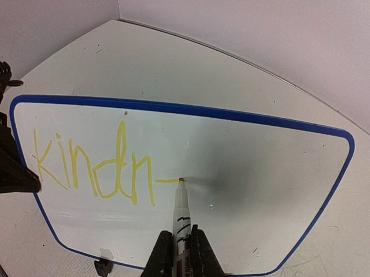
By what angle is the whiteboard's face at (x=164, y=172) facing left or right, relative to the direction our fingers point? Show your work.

Normal (right, down, forward): [-0.06, 0.44, -0.90]
Fingers: [-0.02, -0.44, 0.90]
Result: left by 5 degrees

